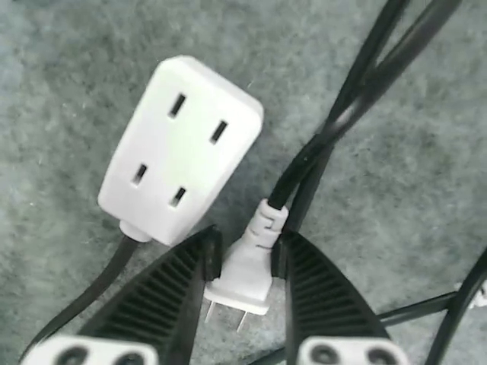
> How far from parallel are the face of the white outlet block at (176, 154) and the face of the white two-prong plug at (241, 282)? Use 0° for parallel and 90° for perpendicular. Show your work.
Normal (right, down, forward): x=-0.14, y=0.34, z=-0.93
Other normal: x=-0.08, y=0.06, z=-0.99
Result: 16°
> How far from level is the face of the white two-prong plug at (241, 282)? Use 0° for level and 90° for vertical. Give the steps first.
Normal (right, down, forward): x=-0.08, y=0.06, z=-0.99
Up: x=-0.04, y=0.35, z=-0.93
Result: 17°
